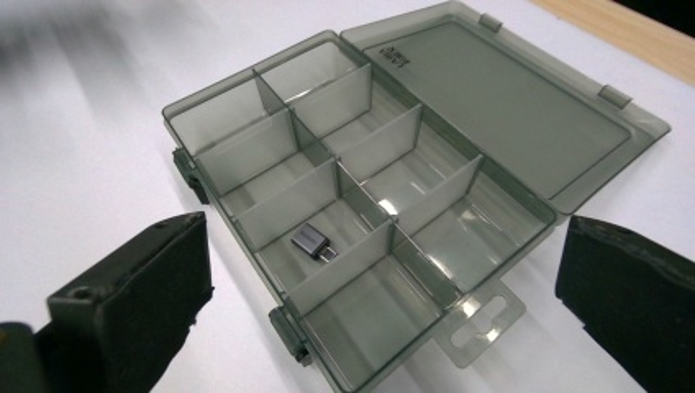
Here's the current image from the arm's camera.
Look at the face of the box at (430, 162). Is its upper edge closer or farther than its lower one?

farther

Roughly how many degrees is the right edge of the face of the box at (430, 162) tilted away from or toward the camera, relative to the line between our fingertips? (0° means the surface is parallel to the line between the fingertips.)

toward the camera by 3°

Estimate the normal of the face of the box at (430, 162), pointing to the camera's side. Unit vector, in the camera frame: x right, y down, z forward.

(-0.05, -0.51, -0.86)

